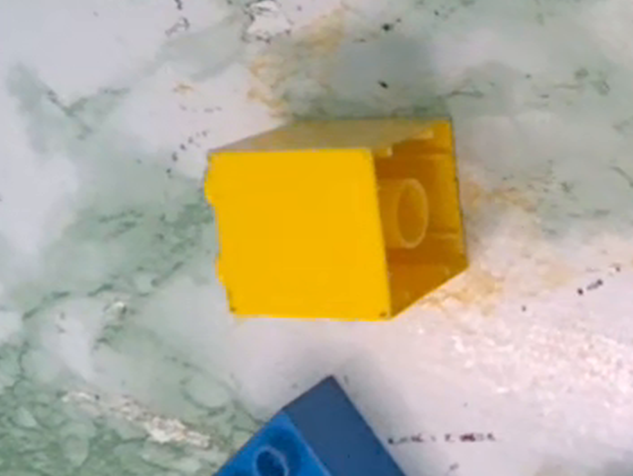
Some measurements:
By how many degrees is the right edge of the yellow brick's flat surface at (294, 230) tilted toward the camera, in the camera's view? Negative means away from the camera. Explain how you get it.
Normal (right, down, forward): (-0.56, 0.25, -0.79)
Result: 36
